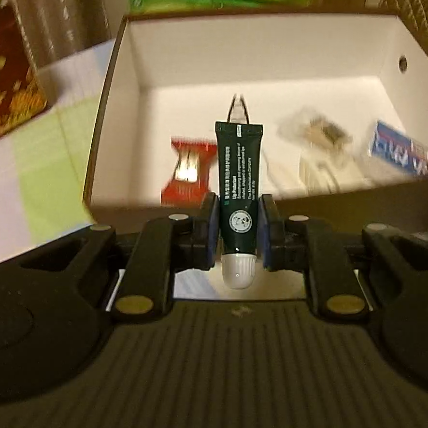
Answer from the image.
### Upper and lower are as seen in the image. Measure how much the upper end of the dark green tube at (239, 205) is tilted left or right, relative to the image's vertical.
0 degrees

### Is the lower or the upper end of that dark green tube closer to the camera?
the lower end

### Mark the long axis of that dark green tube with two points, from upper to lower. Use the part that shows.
(239, 122) and (239, 288)

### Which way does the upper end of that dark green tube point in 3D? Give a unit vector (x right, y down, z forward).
x=0.03, y=-0.96, z=0.28

